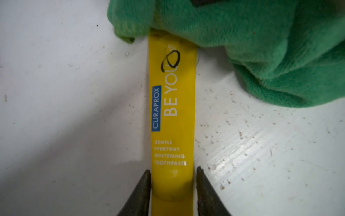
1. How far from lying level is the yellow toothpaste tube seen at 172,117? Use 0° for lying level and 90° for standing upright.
0 deg
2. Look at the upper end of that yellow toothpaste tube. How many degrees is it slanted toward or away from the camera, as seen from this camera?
away from the camera by 2 deg
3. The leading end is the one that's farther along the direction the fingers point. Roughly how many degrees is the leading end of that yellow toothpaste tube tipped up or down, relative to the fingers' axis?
up by 57 deg
